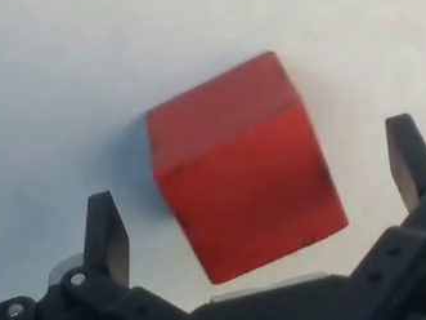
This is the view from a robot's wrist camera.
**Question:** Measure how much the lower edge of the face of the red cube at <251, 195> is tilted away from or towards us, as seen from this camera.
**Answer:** 30 degrees away

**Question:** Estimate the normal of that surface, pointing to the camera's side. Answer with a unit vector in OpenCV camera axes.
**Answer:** x=0.12, y=0.45, z=-0.88

